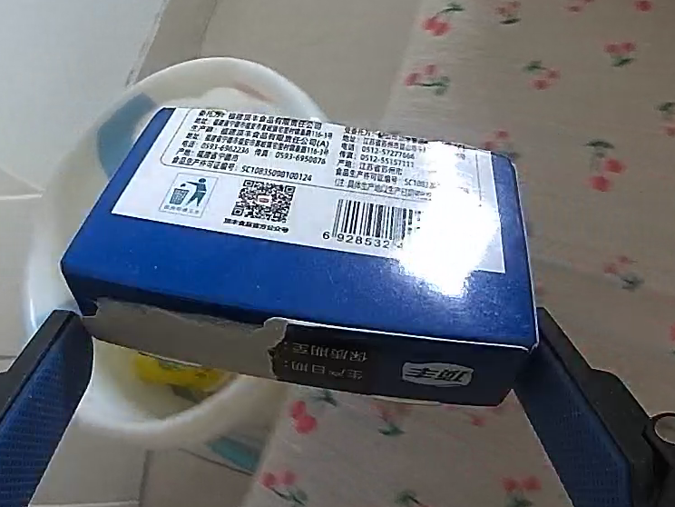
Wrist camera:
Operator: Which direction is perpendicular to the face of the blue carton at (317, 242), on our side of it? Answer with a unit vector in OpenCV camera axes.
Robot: [0.08, -0.65, -0.76]
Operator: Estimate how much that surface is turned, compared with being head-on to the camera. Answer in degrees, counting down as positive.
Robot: -42
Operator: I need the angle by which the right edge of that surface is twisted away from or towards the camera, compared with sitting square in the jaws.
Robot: Away by 2°.
